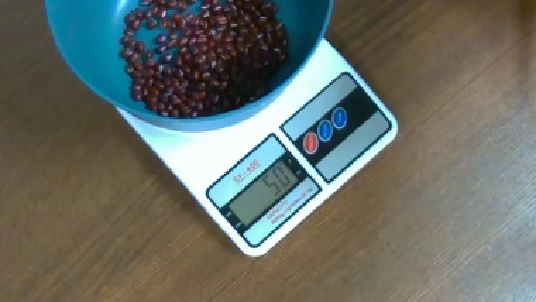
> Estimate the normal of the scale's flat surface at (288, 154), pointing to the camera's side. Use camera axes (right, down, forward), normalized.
x=0.12, y=-0.23, z=-0.97
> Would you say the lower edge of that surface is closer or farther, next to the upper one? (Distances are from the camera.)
closer
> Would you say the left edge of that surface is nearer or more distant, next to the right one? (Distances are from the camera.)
nearer
